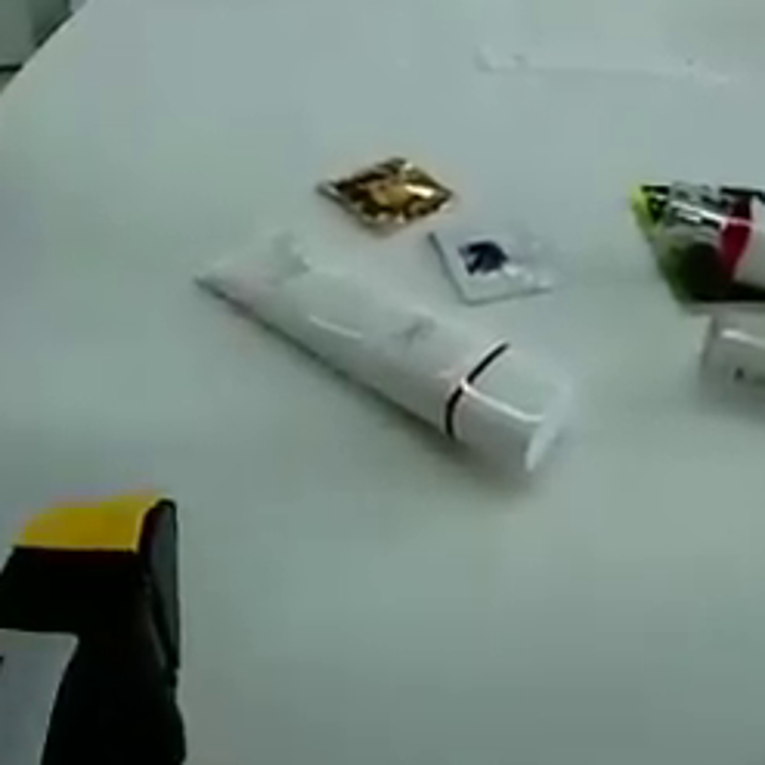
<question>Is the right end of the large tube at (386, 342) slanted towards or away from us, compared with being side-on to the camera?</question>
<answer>towards</answer>
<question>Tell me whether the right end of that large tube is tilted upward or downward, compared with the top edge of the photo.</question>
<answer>down</answer>
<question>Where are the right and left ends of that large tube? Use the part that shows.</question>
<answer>(558, 432) and (220, 242)</answer>
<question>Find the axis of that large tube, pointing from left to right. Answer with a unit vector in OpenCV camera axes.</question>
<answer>(0.69, 0.41, -0.60)</answer>
